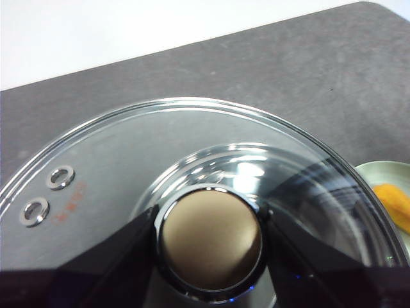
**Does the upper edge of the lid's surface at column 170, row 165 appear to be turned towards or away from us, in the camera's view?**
away from us

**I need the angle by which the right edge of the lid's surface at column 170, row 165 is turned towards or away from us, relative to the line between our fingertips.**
2° away from us

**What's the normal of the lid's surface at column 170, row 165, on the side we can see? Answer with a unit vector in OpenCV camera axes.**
(0.02, -0.56, -0.83)

